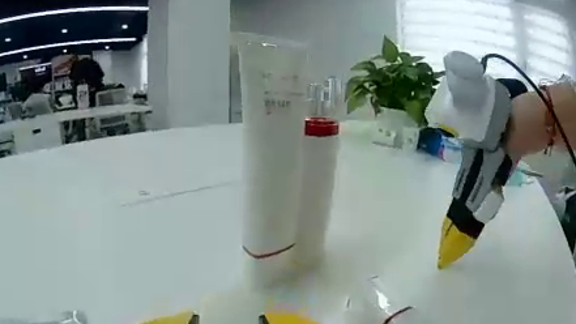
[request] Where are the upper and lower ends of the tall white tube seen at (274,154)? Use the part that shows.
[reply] (273,33) and (267,276)
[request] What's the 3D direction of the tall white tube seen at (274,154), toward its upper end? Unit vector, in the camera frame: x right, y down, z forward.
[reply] x=0.05, y=-0.97, z=-0.25
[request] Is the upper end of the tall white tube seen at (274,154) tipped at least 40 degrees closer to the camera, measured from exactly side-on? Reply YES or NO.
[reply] NO
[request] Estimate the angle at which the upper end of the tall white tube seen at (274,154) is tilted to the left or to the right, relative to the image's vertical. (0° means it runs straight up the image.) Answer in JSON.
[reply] {"direction": "right", "degrees": 1}
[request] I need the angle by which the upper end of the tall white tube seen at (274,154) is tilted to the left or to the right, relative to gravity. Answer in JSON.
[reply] {"direction": "left", "degrees": 2}
